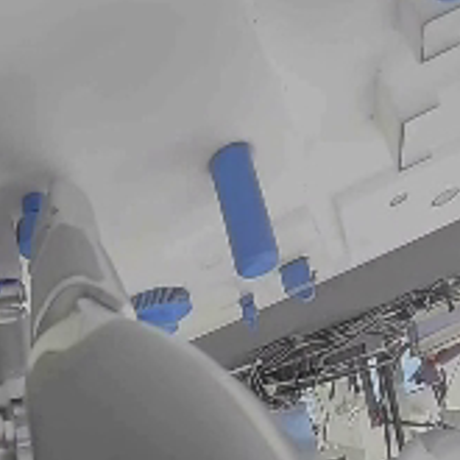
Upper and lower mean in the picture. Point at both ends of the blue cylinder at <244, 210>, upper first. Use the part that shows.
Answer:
<226, 146> and <261, 275>
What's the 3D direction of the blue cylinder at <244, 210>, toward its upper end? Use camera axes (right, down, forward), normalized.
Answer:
[-0.26, -0.86, 0.44]
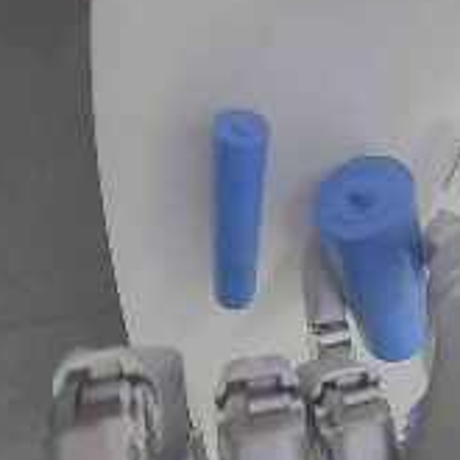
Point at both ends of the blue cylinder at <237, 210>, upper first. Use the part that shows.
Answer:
<245, 112> and <234, 308>
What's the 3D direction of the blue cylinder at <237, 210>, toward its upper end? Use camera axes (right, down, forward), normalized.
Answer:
[0.02, -0.77, -0.64]
